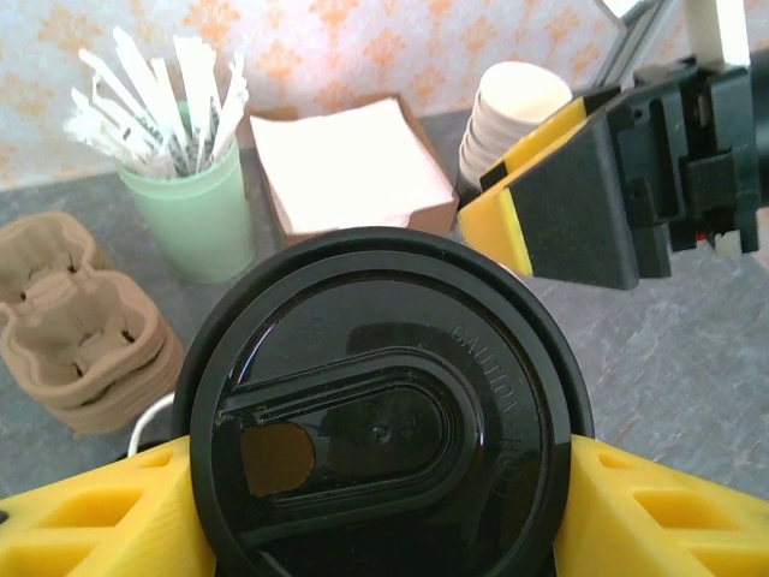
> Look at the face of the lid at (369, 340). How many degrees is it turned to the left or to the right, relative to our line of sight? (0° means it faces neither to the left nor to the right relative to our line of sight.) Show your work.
Normal (right, down, forward): [0.03, -0.24, -0.97]
Result: 0 degrees
